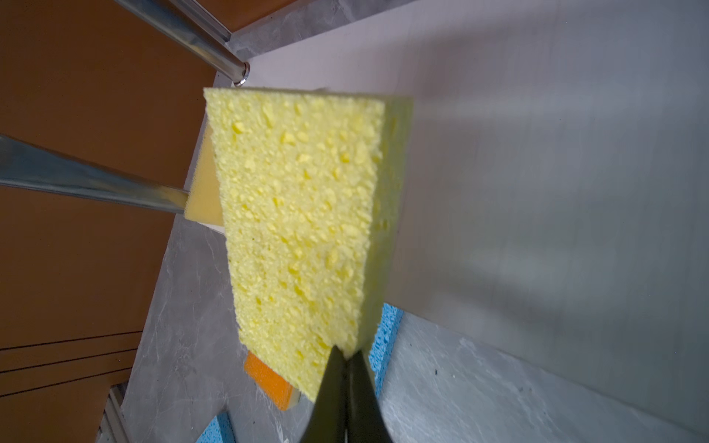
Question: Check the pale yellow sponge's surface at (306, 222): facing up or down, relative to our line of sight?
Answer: Down.

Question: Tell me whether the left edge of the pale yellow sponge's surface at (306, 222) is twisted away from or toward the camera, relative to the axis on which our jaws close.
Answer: Away.

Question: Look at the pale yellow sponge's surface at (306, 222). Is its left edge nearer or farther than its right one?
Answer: Farther.

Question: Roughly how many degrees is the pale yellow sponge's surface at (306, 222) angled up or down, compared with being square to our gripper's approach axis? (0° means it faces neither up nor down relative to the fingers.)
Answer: Up by 10°.

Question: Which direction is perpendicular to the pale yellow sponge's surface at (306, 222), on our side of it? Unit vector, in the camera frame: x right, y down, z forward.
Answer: x=-0.49, y=0.27, z=-0.83

